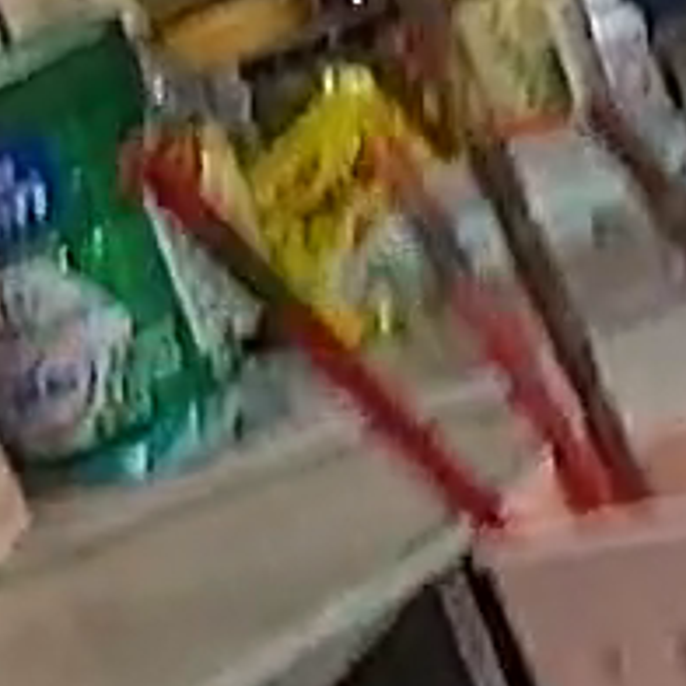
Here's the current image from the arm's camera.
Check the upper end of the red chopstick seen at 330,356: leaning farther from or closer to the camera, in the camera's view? closer
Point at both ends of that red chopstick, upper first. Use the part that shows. 160,182 and 500,531
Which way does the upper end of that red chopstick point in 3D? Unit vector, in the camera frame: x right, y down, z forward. (-0.67, -0.69, -0.26)
